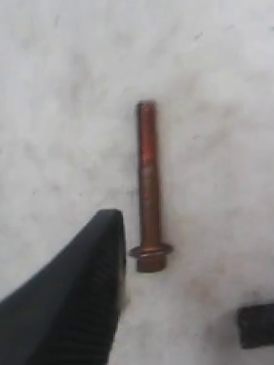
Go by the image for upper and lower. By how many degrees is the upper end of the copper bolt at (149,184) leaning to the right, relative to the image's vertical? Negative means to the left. -2
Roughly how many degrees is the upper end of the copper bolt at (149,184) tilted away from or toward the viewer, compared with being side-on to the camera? 15 degrees toward the viewer
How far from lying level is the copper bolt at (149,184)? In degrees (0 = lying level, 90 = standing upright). 5 degrees
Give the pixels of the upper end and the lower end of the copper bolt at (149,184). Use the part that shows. (147,101) and (151,272)
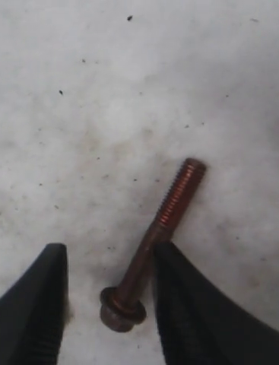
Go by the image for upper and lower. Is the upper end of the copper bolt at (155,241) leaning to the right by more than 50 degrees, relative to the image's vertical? no
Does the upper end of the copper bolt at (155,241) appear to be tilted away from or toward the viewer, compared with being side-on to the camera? toward the viewer
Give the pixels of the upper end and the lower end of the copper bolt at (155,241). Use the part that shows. (198,160) and (109,328)
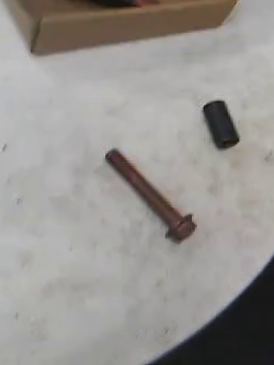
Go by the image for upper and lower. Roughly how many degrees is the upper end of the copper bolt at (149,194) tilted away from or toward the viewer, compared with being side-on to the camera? 16 degrees away from the viewer
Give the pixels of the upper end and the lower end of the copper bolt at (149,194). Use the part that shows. (108,151) and (189,236)
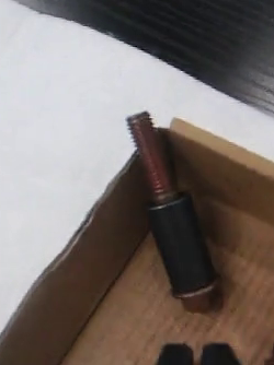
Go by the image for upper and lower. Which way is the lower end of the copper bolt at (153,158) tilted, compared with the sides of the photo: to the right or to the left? to the right
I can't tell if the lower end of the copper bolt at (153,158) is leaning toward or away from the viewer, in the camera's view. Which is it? away from the viewer
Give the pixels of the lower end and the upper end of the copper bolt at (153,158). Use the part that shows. (167,201) and (138,113)
